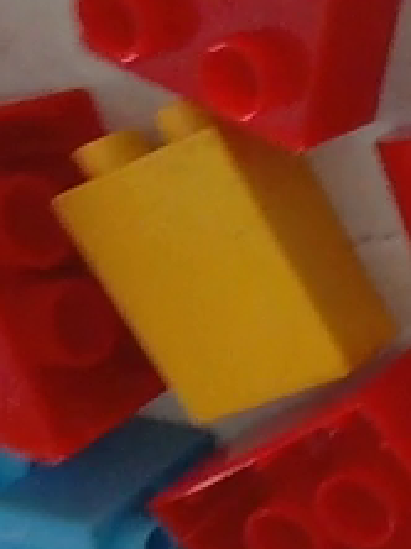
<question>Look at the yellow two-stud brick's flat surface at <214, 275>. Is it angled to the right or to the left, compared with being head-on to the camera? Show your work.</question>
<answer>Normal (right, down, forward): x=-0.54, y=0.34, z=-0.76
Result: left</answer>
